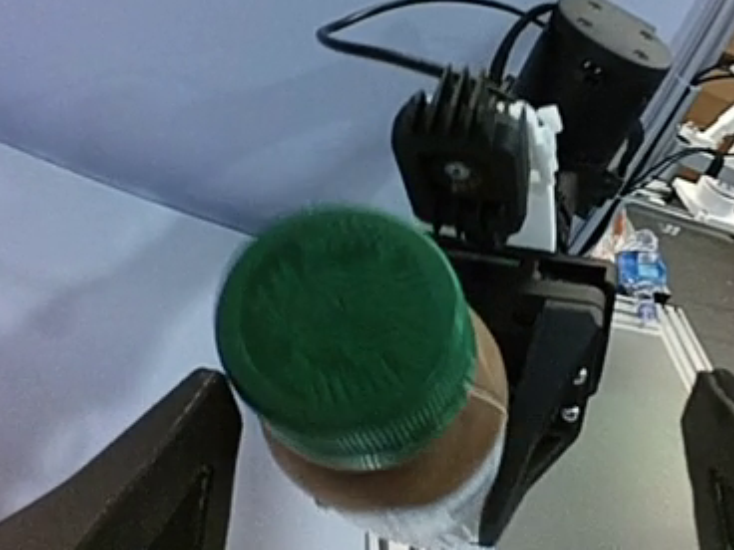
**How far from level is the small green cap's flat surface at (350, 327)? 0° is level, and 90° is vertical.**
42°.

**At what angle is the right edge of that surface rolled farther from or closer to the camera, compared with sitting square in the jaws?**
Closer by 1°.

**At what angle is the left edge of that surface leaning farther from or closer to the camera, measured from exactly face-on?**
Farther by 10°.

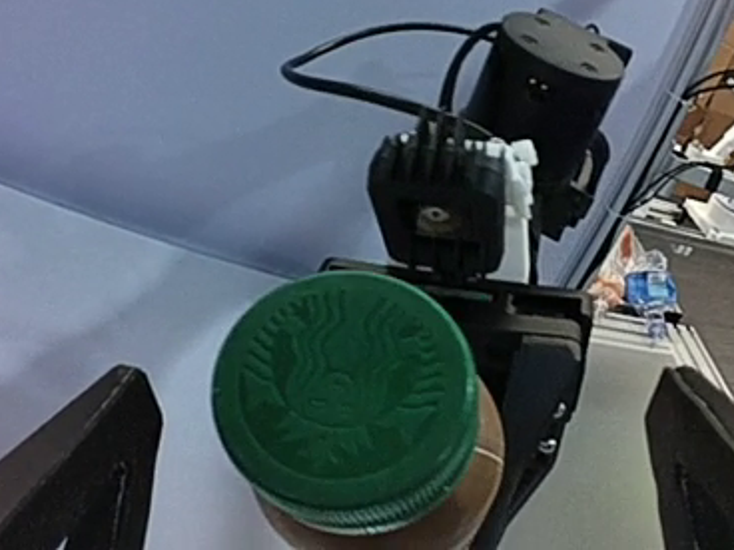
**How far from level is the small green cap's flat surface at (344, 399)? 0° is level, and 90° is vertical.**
39°.

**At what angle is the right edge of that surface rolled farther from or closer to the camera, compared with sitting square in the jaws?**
Closer by 5°.

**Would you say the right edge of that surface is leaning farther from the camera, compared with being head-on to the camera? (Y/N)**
N

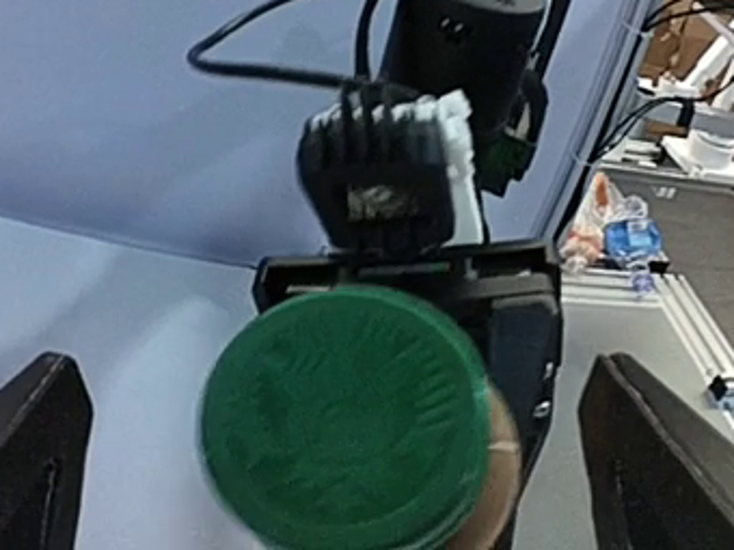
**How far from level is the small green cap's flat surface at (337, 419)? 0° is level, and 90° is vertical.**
45°.

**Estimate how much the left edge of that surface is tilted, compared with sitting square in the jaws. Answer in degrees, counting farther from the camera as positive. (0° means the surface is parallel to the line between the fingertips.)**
10

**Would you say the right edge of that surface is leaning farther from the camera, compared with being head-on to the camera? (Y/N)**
N

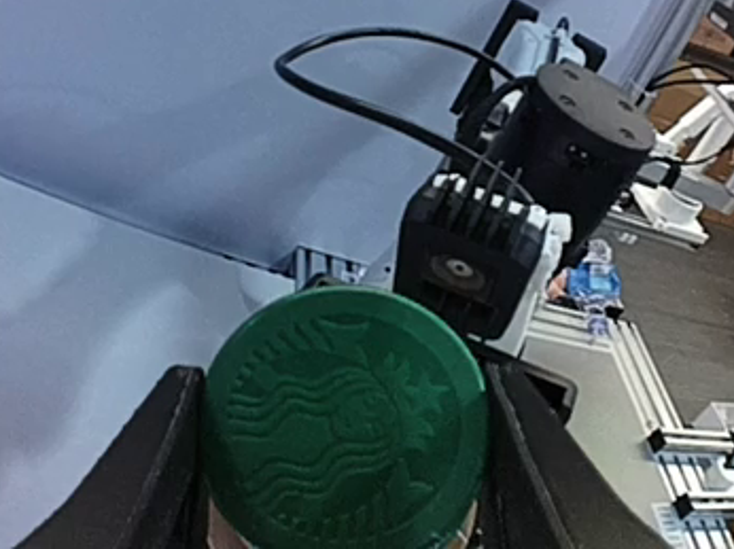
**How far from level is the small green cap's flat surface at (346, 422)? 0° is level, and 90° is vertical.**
52°.

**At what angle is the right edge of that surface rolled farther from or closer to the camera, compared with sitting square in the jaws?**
Closer by 2°.

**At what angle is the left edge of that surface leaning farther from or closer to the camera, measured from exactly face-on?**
Farther by 1°.

